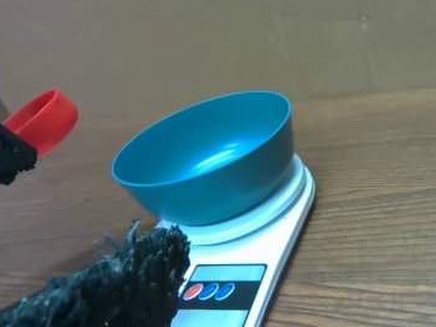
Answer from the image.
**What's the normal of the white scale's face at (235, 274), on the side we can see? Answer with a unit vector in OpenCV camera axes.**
(-0.38, -0.76, -0.52)

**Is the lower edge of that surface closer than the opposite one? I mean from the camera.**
yes

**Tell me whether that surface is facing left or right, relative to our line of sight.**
left

